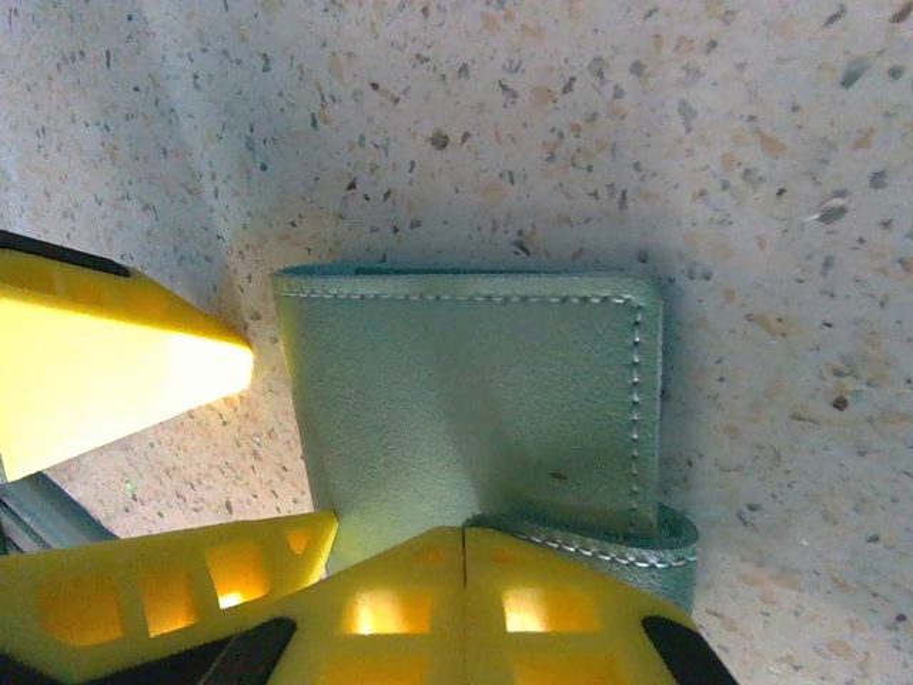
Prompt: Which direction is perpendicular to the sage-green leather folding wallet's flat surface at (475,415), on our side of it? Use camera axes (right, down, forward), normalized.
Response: x=-0.46, y=0.27, z=-0.84

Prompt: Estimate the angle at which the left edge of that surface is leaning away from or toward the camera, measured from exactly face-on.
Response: away by 28 degrees

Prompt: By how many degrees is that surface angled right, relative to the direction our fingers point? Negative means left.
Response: -27

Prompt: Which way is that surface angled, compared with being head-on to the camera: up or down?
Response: down

